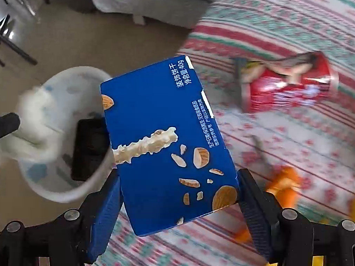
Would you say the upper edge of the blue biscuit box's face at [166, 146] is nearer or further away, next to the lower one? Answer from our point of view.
further away
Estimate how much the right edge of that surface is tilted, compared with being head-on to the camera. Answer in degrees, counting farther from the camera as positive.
-7
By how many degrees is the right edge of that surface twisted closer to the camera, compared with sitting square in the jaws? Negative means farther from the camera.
3
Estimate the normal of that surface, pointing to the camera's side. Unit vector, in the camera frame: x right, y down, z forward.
(-0.07, -0.24, -0.97)
